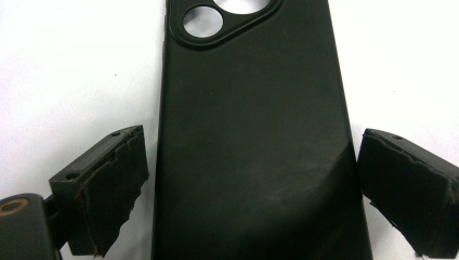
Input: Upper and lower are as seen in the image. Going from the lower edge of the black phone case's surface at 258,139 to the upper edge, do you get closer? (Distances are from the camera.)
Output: no
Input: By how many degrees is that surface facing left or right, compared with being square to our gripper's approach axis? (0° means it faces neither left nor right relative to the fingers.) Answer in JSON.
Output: {"direction": "left", "degrees": 2}
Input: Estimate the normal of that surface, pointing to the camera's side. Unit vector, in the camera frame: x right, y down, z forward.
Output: (-0.03, -0.25, -0.97)
